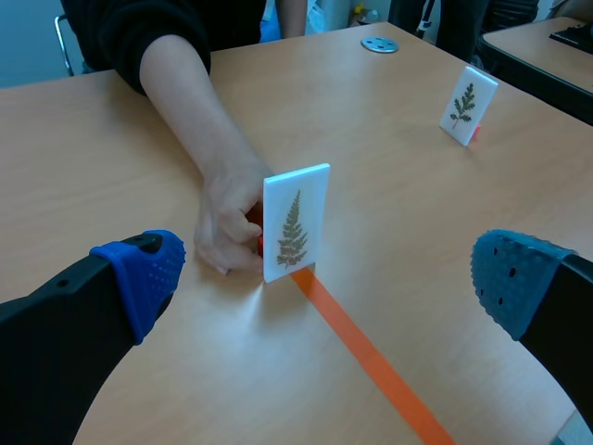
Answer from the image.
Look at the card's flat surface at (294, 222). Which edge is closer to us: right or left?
left
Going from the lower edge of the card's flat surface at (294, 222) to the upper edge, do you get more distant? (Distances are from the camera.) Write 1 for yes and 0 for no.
0
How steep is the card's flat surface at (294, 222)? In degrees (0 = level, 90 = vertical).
80°
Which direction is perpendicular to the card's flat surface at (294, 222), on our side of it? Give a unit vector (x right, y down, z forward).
x=0.51, y=0.55, z=-0.66
